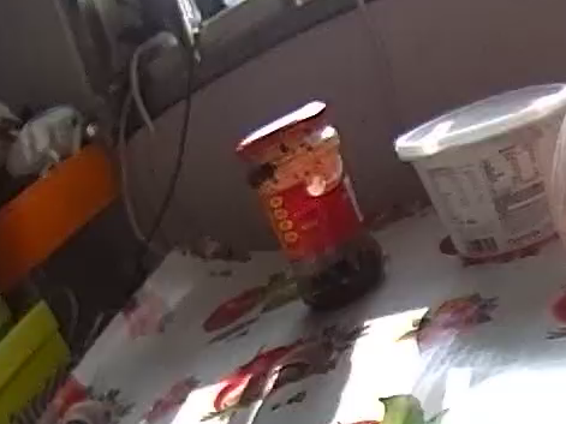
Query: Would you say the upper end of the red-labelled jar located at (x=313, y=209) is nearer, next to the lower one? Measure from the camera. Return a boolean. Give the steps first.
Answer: Ends: upper (x=281, y=116); lower (x=349, y=302)
Axis, lower to upper (right, down, forward): (-0.41, -0.90, -0.18)
Result: true
